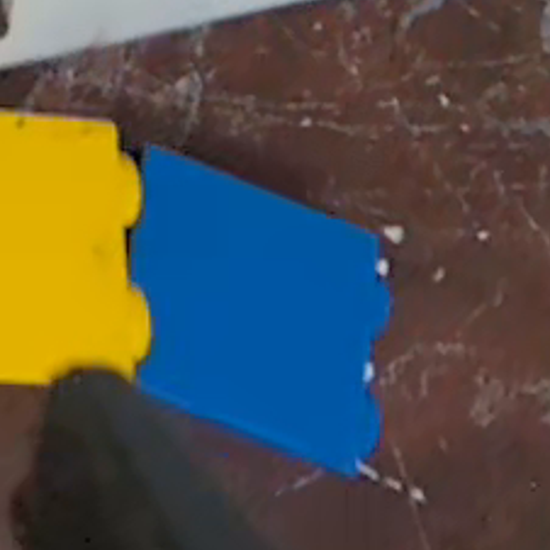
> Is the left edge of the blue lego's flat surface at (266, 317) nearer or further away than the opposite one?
Nearer.
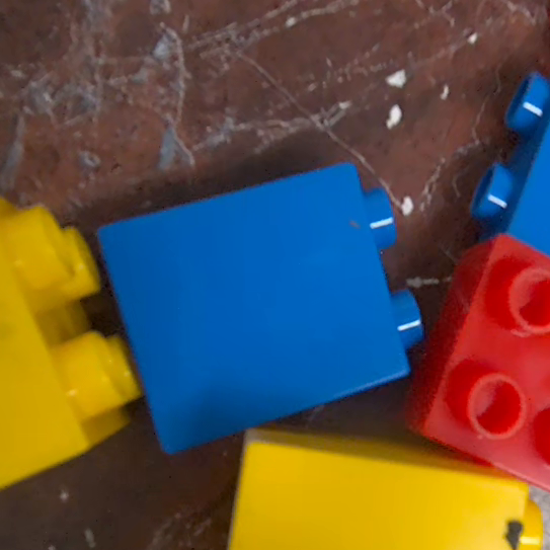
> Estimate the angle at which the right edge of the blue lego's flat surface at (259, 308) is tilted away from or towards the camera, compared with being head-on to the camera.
1 deg away from the camera.
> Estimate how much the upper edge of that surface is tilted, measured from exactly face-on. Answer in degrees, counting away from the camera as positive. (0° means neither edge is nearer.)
3
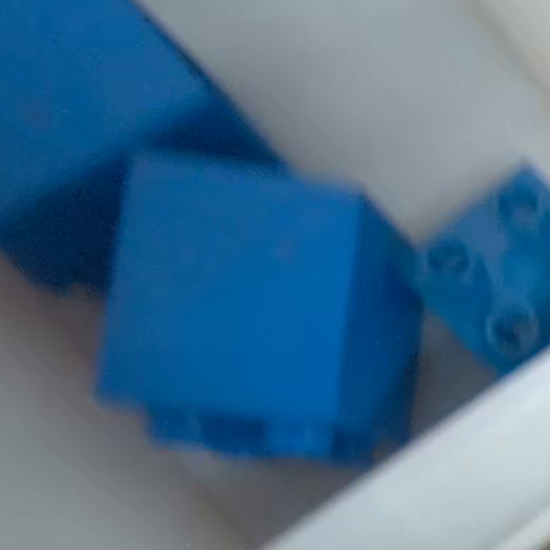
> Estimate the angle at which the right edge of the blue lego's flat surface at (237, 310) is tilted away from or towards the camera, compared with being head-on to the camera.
27 deg towards the camera.
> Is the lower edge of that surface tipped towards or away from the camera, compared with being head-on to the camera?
Towards the camera.
